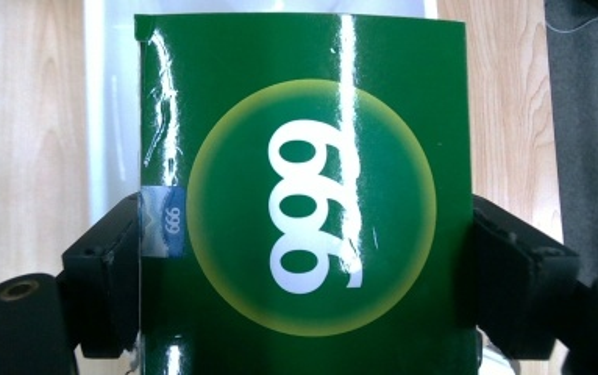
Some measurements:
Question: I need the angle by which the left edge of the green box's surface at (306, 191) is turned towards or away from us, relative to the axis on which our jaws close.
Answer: 2° towards

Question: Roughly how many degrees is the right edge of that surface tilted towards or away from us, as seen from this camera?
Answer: 8° away

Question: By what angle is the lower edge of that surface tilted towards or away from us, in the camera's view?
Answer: 0°

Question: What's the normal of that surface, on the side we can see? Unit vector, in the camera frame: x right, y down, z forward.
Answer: [0.11, 0.00, -0.99]

